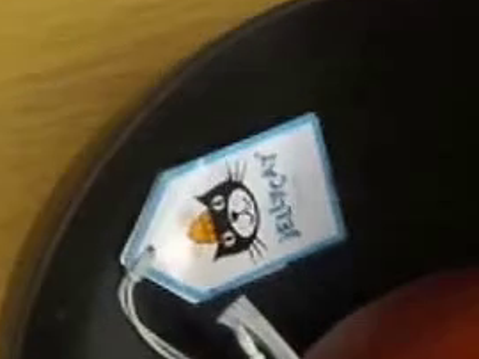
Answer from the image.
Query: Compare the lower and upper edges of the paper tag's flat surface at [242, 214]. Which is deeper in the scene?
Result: The lower edge
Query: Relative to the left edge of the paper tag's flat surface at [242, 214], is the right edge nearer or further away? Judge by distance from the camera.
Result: Further away
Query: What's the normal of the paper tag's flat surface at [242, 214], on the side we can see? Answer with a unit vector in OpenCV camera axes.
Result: [0.31, 0.31, -0.90]
